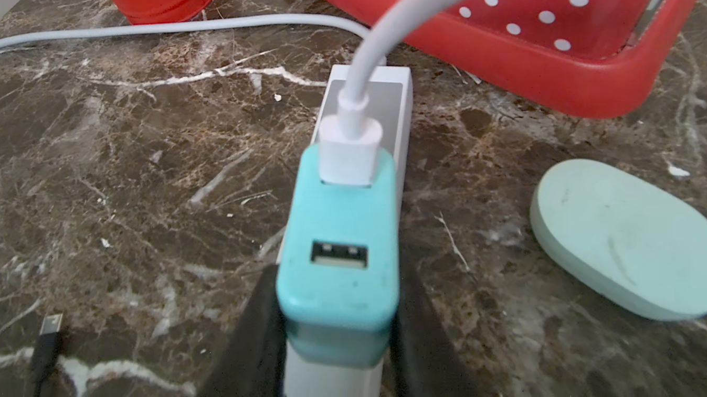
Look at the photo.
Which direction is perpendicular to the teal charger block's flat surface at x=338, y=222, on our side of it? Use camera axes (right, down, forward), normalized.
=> (0.00, -0.41, -0.91)
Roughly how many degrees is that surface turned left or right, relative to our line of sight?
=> 2 degrees left
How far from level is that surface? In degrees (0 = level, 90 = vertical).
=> 10 degrees
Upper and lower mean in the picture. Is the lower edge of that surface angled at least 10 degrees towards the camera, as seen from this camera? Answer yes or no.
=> yes
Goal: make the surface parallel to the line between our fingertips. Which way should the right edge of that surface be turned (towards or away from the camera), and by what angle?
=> turn it 2 degrees away from the camera
